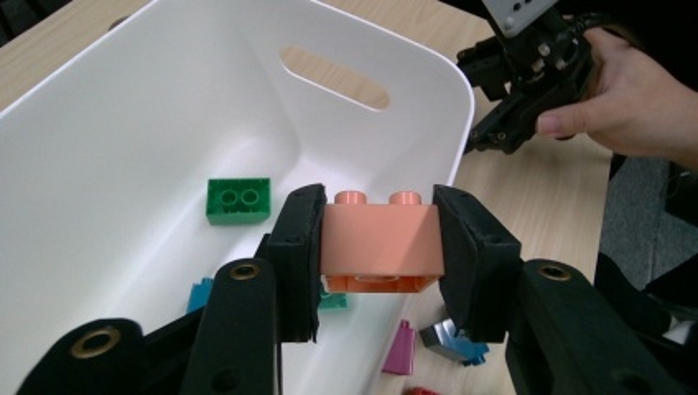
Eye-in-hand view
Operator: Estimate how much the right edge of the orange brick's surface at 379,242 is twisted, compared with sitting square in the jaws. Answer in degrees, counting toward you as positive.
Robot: 1
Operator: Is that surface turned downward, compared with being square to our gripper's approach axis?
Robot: No.
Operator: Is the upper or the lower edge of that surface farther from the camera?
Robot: The upper edge.
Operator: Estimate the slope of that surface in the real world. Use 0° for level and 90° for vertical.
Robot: 11°.
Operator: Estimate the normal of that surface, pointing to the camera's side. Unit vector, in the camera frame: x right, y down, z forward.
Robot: (-0.01, -0.35, -0.94)
